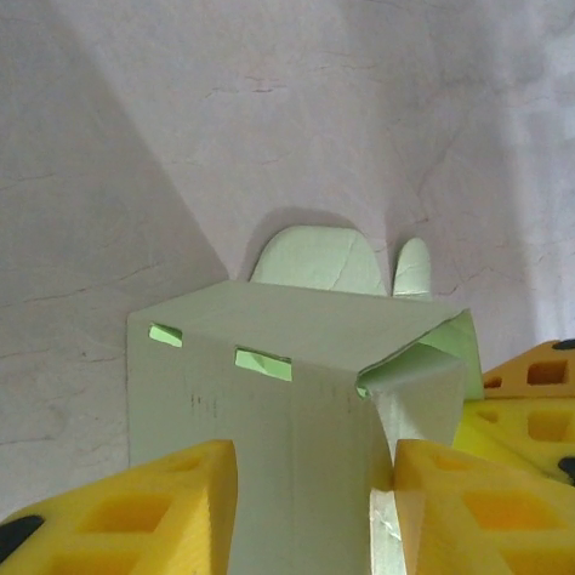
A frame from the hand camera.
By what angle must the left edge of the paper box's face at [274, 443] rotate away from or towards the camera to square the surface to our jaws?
Turn it towards the camera by 44 degrees
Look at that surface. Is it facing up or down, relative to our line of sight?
Down
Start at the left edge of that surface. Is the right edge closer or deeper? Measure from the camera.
Closer
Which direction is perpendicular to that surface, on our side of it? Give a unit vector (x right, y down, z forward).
[-0.73, 0.07, -0.68]
